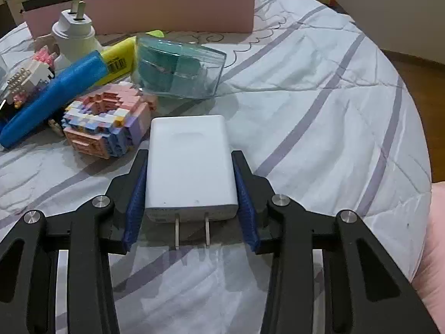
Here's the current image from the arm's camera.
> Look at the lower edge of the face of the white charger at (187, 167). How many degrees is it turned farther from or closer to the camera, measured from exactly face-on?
Closer by 30 degrees.
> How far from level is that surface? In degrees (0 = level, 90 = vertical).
2 degrees.
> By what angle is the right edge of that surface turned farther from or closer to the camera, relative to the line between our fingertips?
Closer by 3 degrees.
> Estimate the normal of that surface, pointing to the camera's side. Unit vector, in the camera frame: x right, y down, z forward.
x=0.07, y=-0.50, z=-0.86
